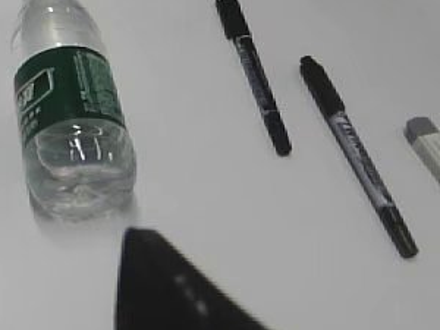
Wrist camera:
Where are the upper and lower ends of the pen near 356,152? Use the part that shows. 304,56 and 411,257
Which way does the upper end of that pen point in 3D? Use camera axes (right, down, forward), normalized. x=-0.28, y=-0.82, z=0.50
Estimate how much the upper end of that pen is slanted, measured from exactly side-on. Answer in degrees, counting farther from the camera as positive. 29
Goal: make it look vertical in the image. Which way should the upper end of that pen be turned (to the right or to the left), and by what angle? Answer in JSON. {"turn": "right", "degrees": 28}
